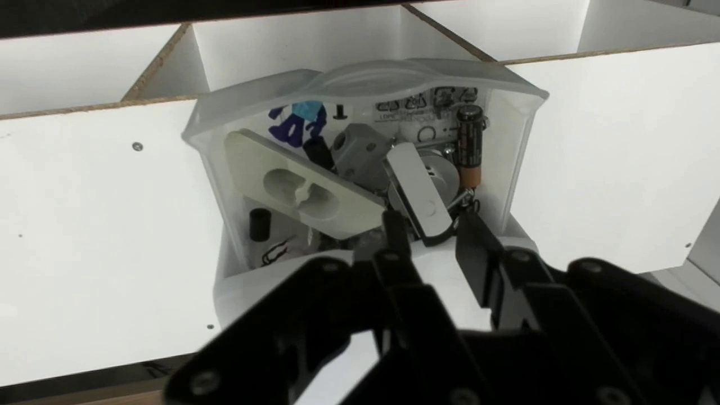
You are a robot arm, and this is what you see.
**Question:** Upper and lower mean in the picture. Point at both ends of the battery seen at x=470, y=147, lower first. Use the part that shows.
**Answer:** x=470, y=188 and x=469, y=104

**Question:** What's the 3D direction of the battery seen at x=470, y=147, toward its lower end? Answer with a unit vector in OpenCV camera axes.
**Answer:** (0.17, 0.80, 0.58)

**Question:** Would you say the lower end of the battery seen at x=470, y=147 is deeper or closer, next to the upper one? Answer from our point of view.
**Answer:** Deeper.

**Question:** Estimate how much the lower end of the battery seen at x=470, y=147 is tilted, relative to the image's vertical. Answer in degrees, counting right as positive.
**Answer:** 1

